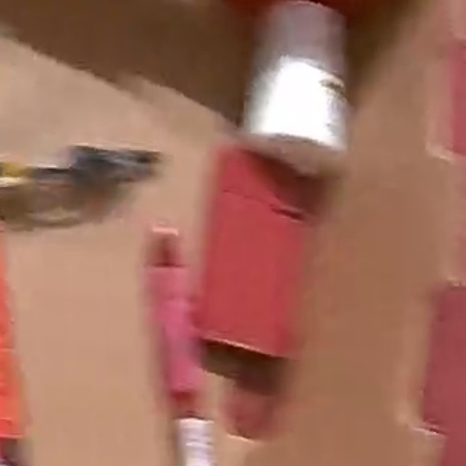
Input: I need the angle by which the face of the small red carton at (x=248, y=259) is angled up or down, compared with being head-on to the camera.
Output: 13° up
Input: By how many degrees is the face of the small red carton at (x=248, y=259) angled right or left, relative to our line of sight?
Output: 29° right
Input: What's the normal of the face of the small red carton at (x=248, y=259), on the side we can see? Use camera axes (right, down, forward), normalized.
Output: [0.45, -0.23, -0.86]
